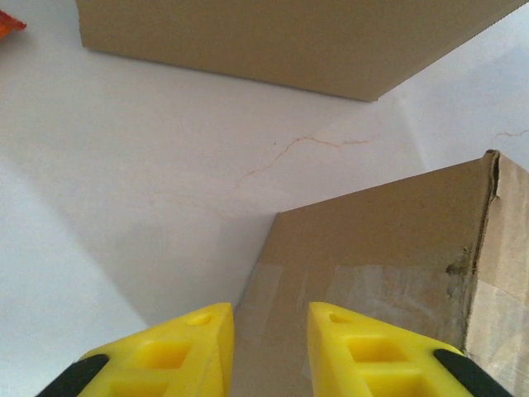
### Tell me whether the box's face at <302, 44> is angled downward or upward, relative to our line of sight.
down

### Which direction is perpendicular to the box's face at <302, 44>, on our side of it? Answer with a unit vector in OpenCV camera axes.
x=0.00, y=0.99, z=-0.14

